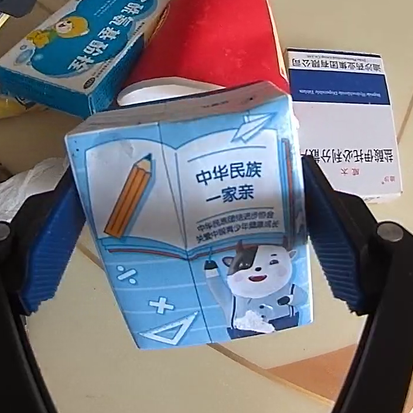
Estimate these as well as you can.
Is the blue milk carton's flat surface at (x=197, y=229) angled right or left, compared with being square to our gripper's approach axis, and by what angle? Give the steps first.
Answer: Normal (right, down, forward): x=0.01, y=0.41, z=-0.91
Fingers: x=-0.03, y=-0.60, z=0.80
Result: left by 2 degrees
